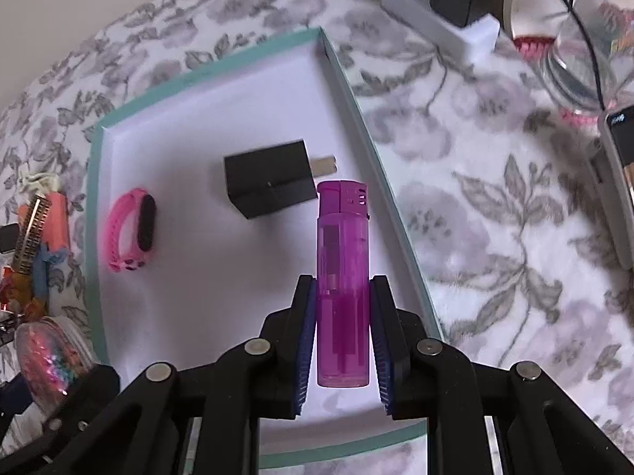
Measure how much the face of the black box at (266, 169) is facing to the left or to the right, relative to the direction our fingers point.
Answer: 0 degrees.
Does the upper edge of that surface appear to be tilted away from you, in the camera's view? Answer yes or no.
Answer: Yes.
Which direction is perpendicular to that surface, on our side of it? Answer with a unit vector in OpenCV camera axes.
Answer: [-0.06, -0.24, -0.97]
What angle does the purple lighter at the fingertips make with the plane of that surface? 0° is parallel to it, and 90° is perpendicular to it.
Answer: 0 degrees.
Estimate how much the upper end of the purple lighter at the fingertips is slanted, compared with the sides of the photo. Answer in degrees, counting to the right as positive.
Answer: 0
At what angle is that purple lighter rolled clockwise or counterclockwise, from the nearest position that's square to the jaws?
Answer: 0 degrees.
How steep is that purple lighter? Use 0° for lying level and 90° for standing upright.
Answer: 0 degrees.
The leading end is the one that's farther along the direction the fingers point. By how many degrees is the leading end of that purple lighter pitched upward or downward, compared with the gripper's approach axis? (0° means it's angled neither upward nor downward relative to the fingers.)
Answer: 55 degrees up.
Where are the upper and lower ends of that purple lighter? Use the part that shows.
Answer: (342, 181) and (341, 387)
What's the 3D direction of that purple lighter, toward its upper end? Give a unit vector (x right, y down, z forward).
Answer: [0.03, -0.97, 0.23]
